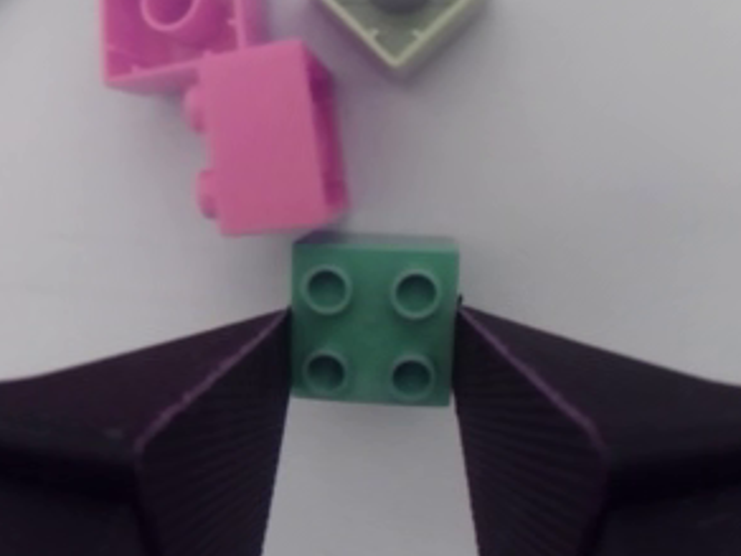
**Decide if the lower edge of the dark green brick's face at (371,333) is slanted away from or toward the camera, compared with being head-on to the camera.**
Away

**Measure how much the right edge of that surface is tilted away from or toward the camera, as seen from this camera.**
4 degrees toward

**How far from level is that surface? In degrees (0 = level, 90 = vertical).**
4 degrees

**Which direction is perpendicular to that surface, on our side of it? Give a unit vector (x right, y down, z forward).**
x=-0.08, y=0.12, z=-0.99

